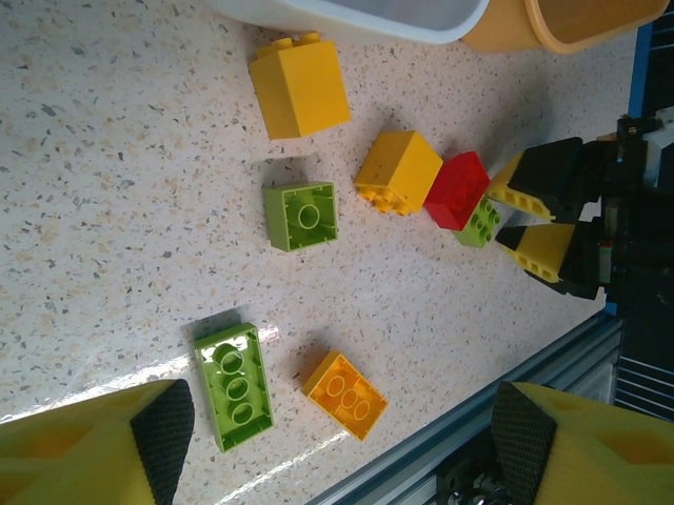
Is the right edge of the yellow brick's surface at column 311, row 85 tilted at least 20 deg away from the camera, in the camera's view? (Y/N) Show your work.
Normal (right, down, forward): x=0.58, y=0.19, z=-0.79
Result: Y
